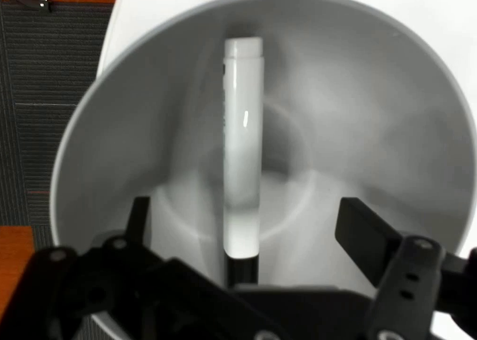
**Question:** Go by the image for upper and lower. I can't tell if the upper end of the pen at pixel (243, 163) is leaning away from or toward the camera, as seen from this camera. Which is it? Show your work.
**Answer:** Ends: upper (242, 37); lower (244, 287)
Axis, lower to upper (right, down, forward): [-0.01, -0.93, -0.36]
Result: Toward the camera.

